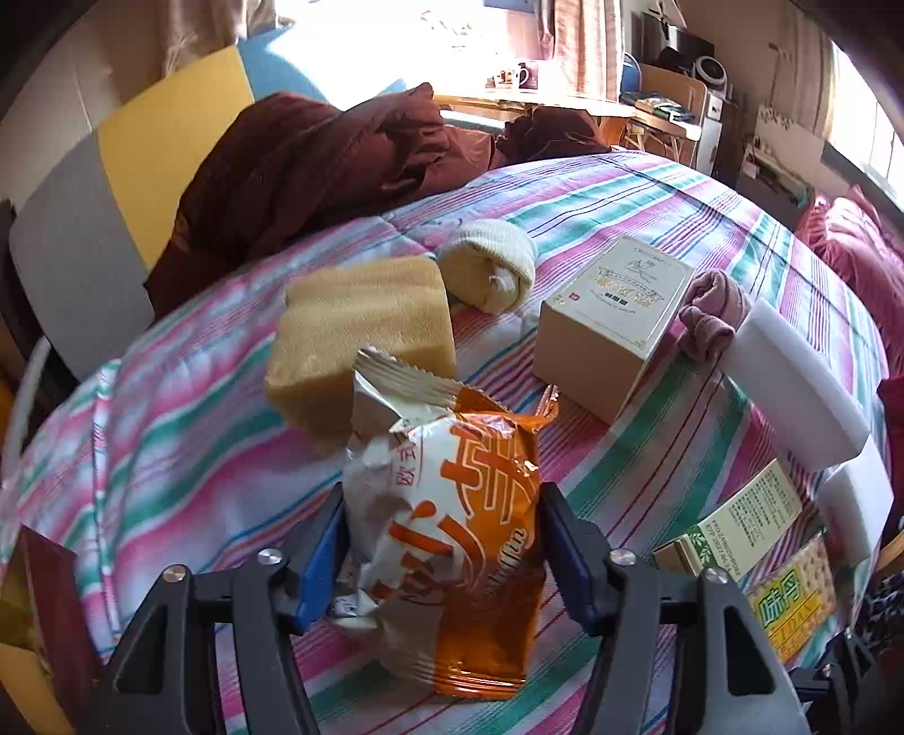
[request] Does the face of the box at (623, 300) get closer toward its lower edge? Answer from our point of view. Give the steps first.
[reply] Normal (right, down, forward): [-0.09, -0.63, -0.77]
Result: Yes.
